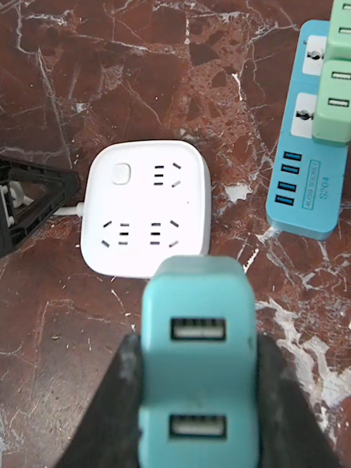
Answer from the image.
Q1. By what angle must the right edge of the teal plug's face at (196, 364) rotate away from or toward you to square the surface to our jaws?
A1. Turn it away from me by 2 degrees

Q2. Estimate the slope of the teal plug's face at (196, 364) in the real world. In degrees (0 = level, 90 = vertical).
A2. 16 degrees

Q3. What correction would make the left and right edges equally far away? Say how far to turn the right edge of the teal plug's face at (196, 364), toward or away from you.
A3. Turn it away from me by 1 degree

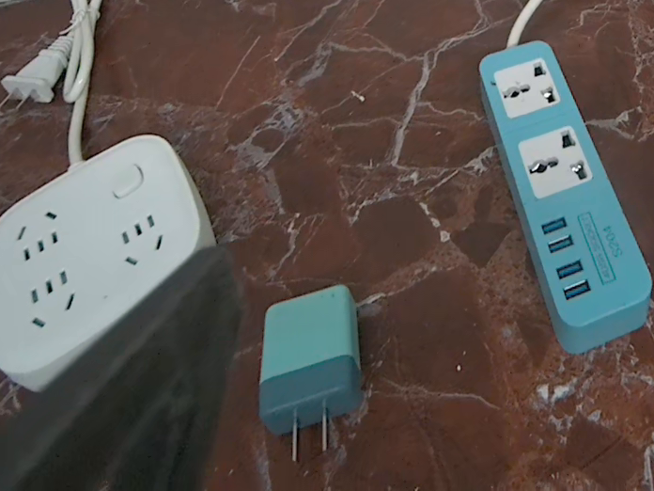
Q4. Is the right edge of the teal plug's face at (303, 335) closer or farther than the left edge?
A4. Closer

